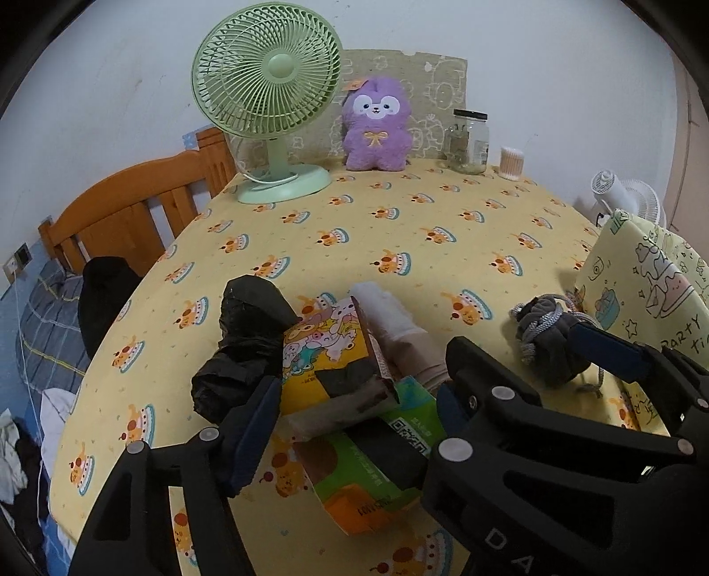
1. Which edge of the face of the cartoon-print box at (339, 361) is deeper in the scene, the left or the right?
left
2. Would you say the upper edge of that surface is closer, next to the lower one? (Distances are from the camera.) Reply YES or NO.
NO
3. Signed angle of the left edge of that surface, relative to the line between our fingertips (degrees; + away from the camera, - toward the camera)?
19
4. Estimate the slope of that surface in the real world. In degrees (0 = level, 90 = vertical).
18°
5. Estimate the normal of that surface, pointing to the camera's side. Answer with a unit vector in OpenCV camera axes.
x=-0.33, y=-0.80, z=-0.51
